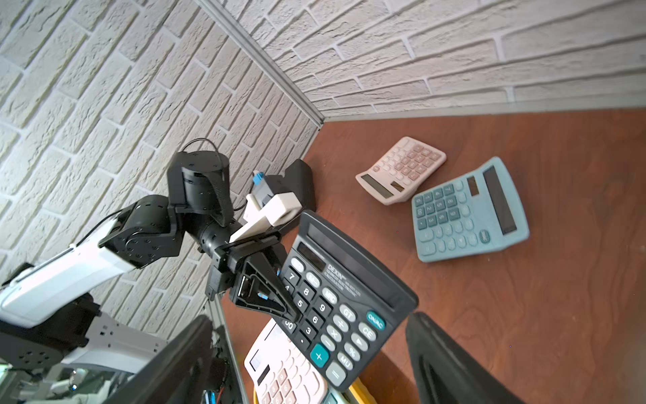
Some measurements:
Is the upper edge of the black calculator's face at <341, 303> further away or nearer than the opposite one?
Nearer.
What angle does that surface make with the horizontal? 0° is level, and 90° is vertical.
36 deg.
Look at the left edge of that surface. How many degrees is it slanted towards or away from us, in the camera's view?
Away by 33 deg.
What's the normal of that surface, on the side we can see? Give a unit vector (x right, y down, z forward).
[-0.56, 0.10, -0.82]
